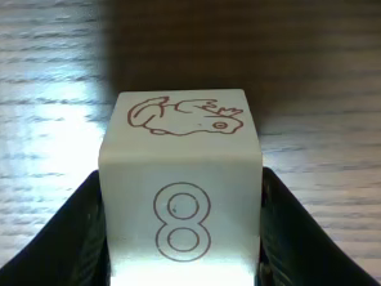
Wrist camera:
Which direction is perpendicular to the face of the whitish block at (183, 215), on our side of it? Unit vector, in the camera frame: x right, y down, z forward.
x=0.05, y=0.44, z=-0.90
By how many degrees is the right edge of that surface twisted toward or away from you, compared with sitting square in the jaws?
away by 1°
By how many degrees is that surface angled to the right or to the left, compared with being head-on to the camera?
right by 2°
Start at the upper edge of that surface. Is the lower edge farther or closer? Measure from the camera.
farther
